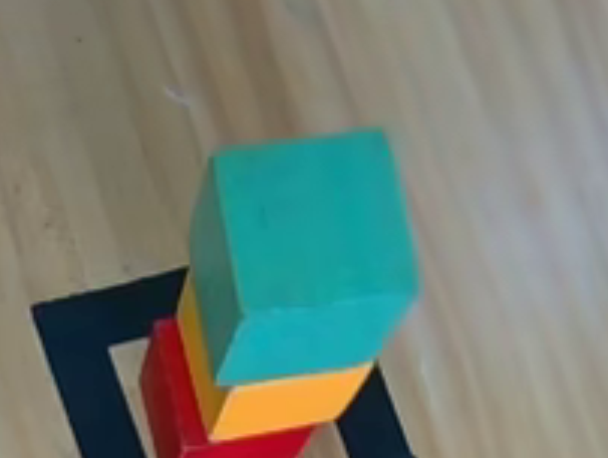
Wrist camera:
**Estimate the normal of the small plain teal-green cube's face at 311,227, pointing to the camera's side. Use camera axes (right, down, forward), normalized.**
x=0.22, y=-0.43, z=-0.88

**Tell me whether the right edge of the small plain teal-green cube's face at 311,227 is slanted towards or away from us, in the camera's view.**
Away.

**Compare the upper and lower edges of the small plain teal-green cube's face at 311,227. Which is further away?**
Upper.

